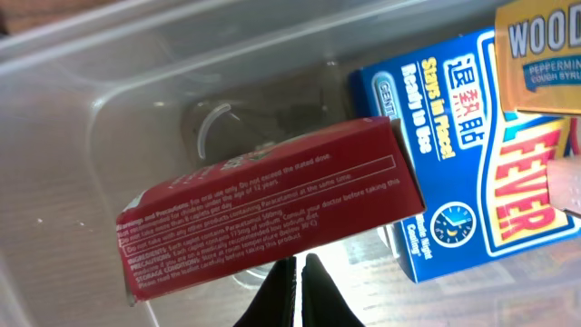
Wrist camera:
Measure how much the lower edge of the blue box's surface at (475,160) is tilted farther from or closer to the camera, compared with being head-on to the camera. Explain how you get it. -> Normal (right, down, forward): x=0.03, y=0.18, z=-0.98
Result: 12 deg farther from the camera
